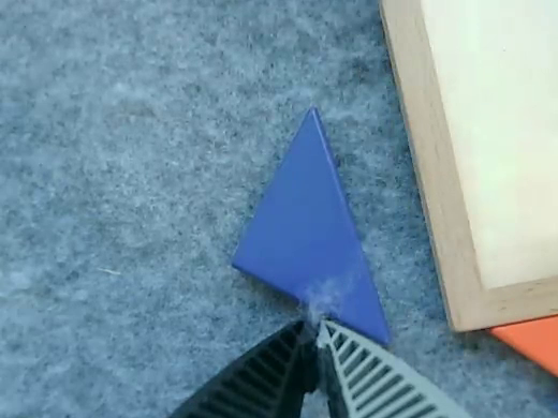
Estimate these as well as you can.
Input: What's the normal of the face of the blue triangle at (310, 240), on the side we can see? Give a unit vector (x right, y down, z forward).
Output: x=-0.18, y=-0.18, z=-0.97
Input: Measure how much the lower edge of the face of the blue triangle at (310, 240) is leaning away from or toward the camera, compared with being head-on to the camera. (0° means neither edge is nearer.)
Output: 7 deg toward
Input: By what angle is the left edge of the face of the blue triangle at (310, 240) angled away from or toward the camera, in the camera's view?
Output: 7 deg away
